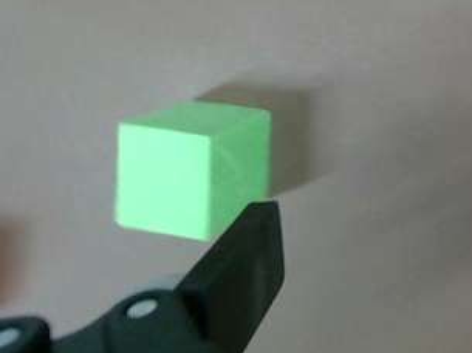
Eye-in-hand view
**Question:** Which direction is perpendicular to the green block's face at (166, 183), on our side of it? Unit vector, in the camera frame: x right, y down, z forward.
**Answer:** [-0.52, 0.29, -0.81]

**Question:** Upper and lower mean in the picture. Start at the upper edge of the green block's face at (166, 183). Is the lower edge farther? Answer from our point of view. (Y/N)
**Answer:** Y

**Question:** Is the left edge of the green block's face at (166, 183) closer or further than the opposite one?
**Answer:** Further

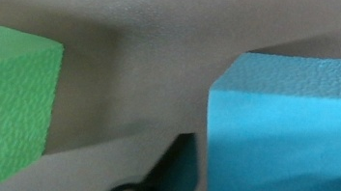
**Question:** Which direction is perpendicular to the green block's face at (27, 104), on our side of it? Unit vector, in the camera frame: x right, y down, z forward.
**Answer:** [0.91, 0.28, -0.32]

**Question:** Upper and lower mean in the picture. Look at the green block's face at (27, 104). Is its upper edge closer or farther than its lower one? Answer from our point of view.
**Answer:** Closer

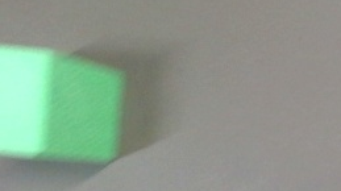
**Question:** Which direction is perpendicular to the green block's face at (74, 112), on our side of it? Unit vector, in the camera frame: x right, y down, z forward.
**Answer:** [0.83, 0.01, -0.55]

